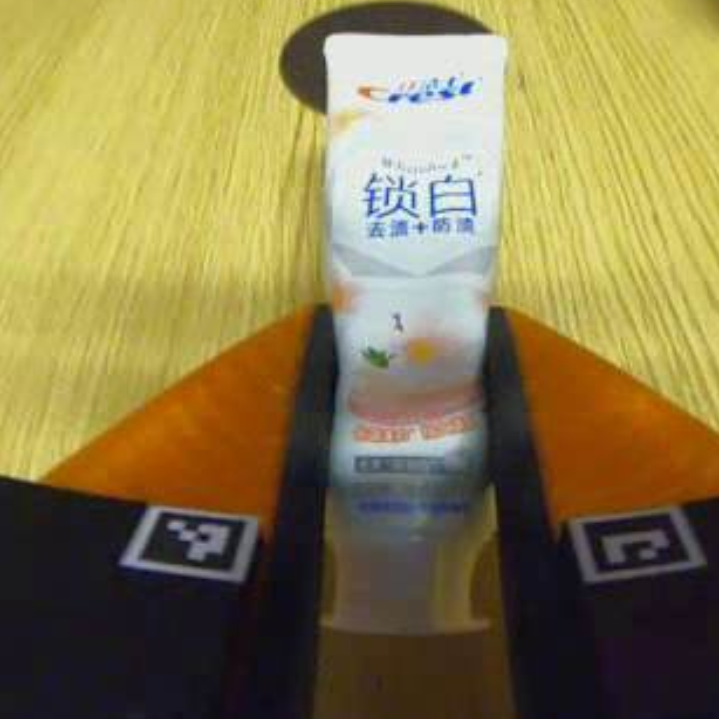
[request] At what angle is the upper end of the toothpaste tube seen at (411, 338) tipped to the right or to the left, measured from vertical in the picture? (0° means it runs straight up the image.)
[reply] 1 degree to the right.
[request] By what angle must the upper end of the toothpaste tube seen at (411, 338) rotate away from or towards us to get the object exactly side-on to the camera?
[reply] Turn it 1 degree away from us.
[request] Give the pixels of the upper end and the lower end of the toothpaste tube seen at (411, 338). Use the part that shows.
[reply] (417, 34) and (402, 632)
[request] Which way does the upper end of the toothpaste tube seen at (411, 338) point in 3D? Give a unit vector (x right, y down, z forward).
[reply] x=0.03, y=-1.00, z=-0.05
